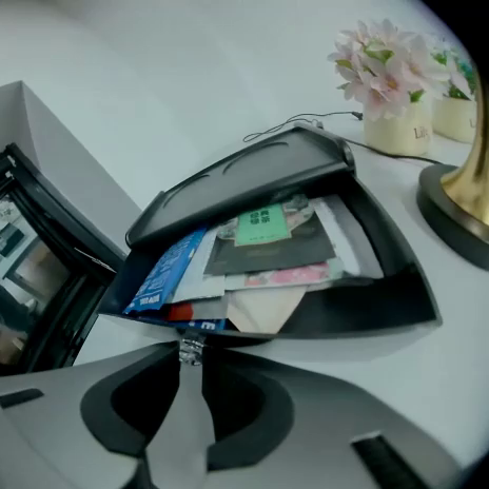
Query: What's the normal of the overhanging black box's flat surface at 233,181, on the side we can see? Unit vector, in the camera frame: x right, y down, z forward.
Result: [-0.36, -0.68, -0.64]
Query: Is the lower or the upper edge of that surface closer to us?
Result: lower
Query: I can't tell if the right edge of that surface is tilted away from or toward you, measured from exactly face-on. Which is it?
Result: toward
